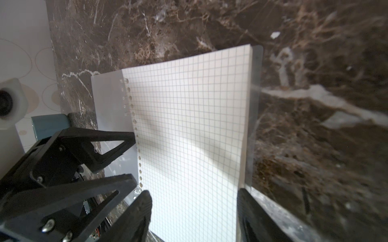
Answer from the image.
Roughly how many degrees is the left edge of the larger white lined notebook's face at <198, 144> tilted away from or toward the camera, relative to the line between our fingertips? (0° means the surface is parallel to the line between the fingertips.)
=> 37 deg away
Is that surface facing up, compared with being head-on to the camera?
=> no
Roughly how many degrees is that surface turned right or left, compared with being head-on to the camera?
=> 37 deg left
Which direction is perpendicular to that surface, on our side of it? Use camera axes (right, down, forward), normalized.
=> (-0.60, 0.16, -0.78)
